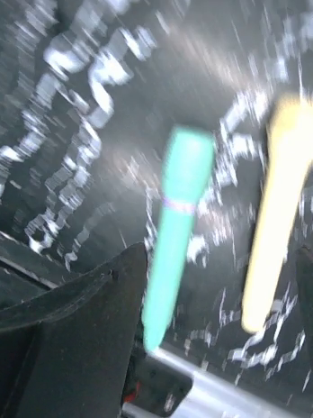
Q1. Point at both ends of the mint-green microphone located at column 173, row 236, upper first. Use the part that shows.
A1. column 194, row 128 and column 150, row 351

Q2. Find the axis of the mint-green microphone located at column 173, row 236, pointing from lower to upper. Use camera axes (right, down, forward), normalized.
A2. (0.16, -0.93, -0.34)

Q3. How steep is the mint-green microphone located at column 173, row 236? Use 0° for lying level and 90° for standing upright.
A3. 2 degrees.

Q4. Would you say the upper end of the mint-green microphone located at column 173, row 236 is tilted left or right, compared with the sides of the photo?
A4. Right.

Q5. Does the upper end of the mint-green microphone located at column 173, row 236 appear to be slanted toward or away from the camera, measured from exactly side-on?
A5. Toward the camera.

